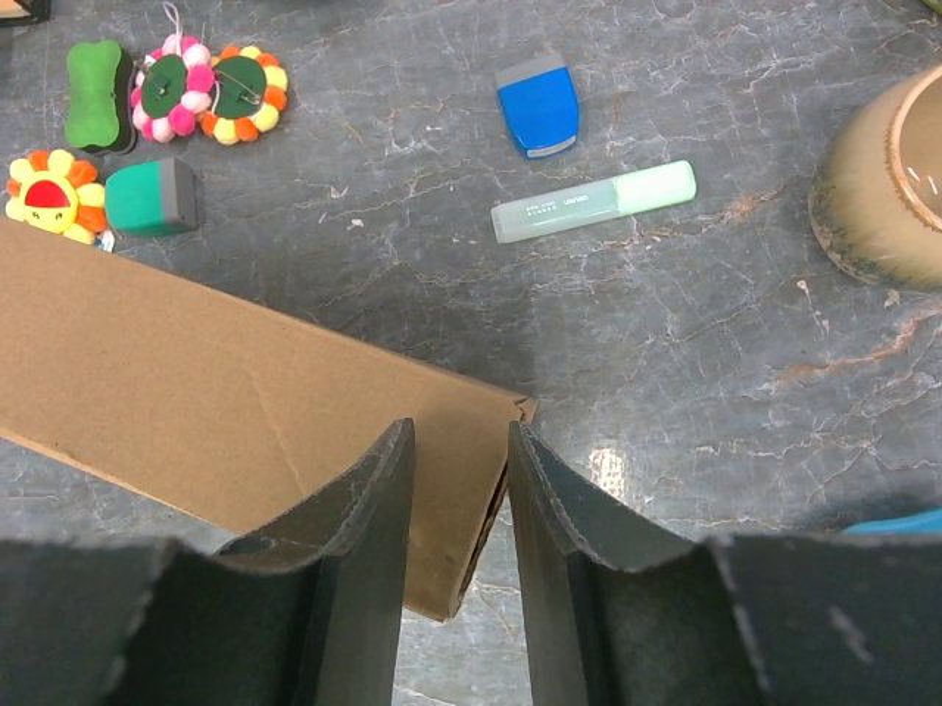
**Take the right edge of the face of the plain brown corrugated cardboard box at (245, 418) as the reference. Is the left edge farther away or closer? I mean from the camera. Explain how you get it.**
Normal (right, down, forward): (-0.09, -0.26, -0.96)
Result: farther away

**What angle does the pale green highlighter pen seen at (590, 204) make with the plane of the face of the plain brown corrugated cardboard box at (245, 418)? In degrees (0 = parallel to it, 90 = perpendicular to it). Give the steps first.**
Ends: right (694, 178); left (494, 229)
Axis, left to right (right, down, forward): (0.96, -0.22, -0.15)
Other normal: (-0.09, -0.26, -0.96)
Result: 7 deg

